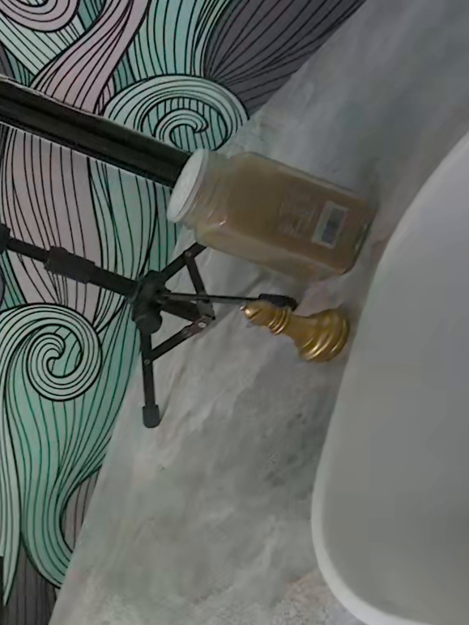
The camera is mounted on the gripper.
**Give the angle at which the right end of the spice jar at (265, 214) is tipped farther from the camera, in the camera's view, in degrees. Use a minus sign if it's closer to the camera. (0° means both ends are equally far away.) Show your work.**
Ends: right (360, 253); left (178, 179)
Axis, left to right (right, down, forward): x=0.88, y=0.43, z=0.20
Result: 10

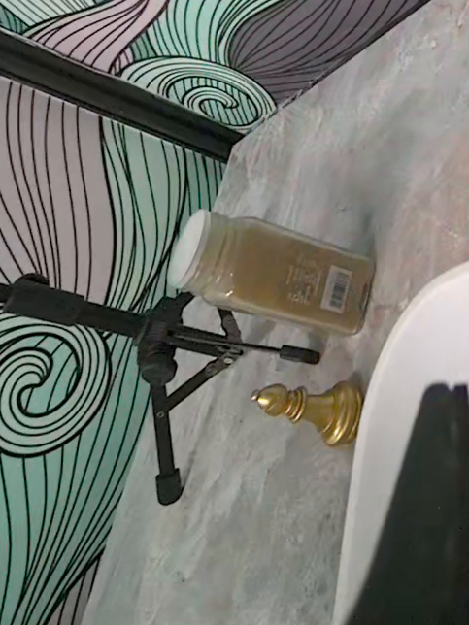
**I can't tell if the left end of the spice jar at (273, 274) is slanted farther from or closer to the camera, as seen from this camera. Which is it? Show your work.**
Ends: left (173, 246); right (369, 300)
Axis, right to left (right, down, forward): x=-0.95, y=-0.27, z=-0.18
Result: closer to the camera

